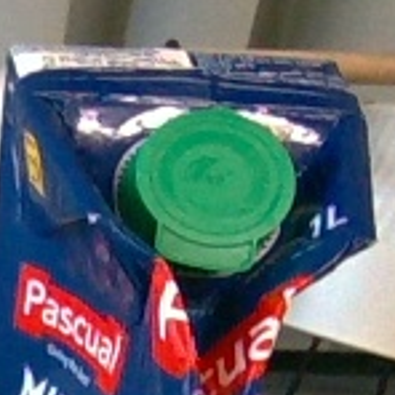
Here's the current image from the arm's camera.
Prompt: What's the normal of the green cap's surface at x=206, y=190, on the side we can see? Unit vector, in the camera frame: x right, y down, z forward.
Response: x=0.25, y=-0.41, z=-0.88

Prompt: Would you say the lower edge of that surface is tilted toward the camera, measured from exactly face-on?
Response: Yes.

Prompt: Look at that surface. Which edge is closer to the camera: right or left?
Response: The left edge.

